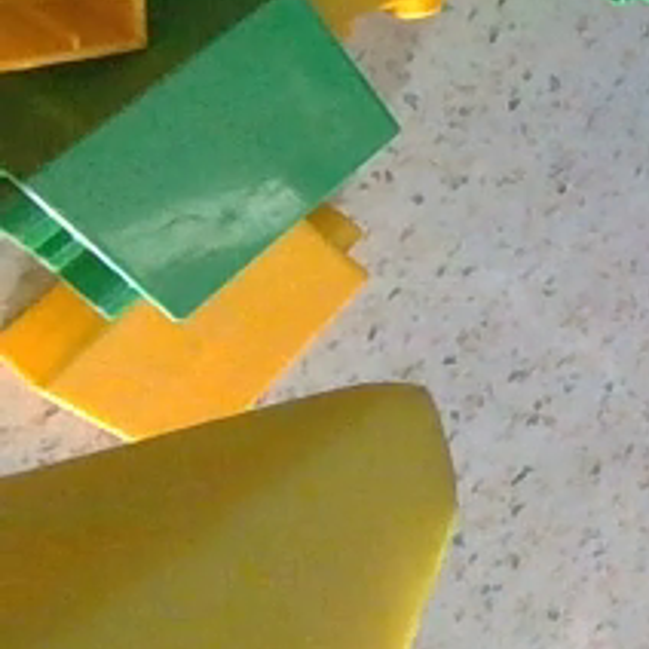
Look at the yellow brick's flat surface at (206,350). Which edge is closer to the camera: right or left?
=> left
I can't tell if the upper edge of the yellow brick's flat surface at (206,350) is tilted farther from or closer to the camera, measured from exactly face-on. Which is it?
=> closer
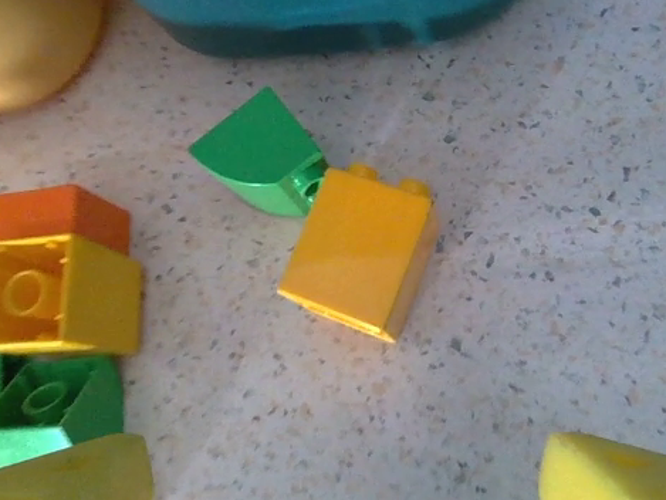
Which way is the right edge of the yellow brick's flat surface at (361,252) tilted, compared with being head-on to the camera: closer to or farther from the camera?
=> closer
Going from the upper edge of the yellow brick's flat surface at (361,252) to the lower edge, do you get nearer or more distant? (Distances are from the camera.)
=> nearer
